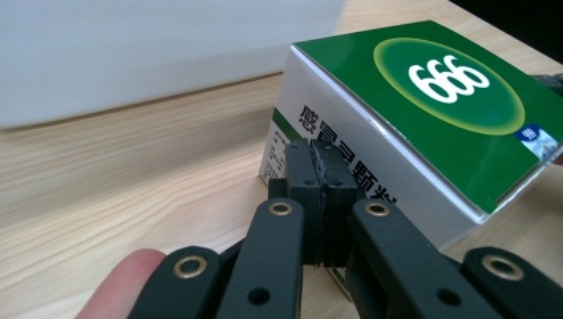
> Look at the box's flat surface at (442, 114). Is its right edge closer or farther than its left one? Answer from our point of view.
Farther.
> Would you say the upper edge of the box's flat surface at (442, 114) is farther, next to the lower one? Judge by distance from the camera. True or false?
True.
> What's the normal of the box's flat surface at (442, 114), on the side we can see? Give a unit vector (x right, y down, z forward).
x=0.18, y=-0.62, z=-0.77
